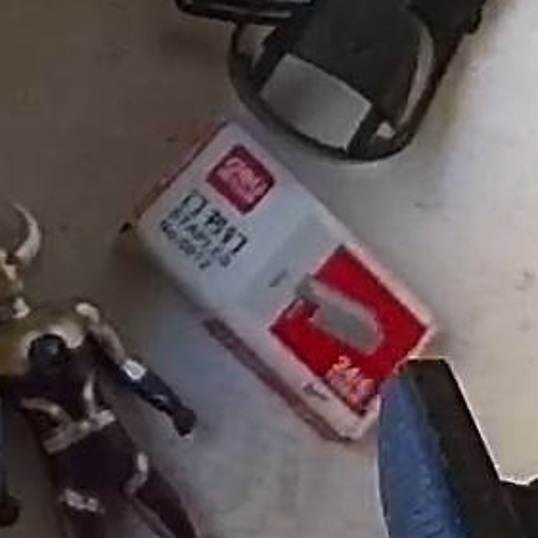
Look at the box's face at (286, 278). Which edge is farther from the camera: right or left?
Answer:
the right edge
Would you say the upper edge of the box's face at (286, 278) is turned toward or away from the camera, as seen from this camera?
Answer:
away from the camera
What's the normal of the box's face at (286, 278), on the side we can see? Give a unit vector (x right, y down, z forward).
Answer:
(0.38, -0.22, -0.90)
